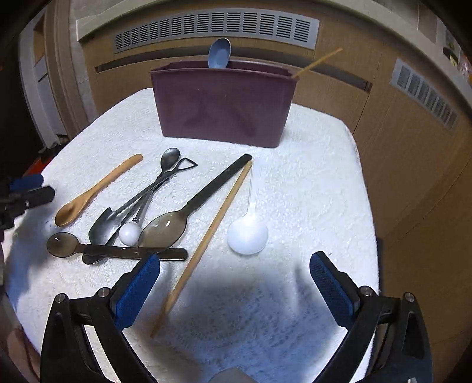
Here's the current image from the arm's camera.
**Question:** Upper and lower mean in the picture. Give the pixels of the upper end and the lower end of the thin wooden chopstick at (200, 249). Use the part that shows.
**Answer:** (251, 161) and (151, 337)

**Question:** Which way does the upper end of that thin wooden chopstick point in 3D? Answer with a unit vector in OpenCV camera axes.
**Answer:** (0.39, -0.68, 0.62)

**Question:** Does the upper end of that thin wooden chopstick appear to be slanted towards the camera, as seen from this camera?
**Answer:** no

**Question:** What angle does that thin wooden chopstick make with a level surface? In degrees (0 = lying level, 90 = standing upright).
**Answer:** 0 degrees

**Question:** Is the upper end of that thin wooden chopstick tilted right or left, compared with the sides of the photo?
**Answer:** right

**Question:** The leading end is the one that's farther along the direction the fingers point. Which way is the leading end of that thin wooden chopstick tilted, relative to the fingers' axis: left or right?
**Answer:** right

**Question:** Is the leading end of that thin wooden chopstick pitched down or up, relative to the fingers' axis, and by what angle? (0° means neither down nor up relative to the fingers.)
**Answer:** up by 36 degrees

